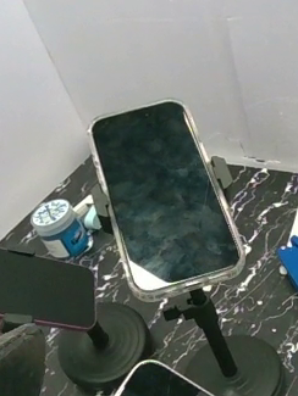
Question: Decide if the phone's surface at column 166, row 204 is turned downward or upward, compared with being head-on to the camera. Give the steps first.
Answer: Normal (right, down, forward): [-0.13, -0.56, -0.82]
Result: upward

